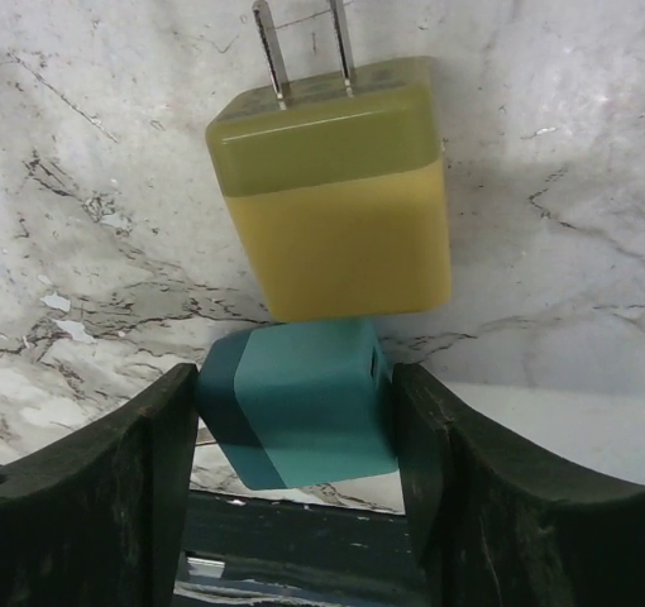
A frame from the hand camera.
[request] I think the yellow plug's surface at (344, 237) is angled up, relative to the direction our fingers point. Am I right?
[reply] yep
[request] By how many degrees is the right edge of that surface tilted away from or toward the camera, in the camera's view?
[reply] 7° toward the camera
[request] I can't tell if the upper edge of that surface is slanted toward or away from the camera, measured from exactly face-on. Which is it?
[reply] toward the camera
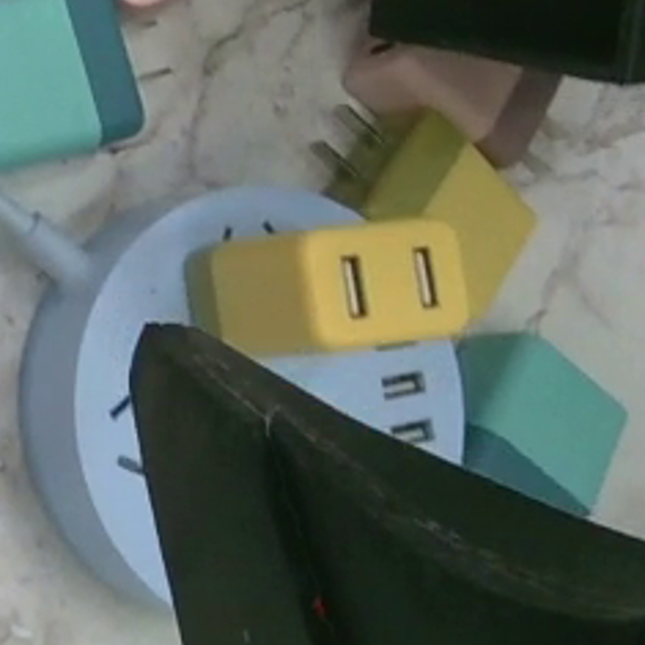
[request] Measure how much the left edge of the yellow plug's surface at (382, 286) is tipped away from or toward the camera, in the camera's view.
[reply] 39° toward the camera
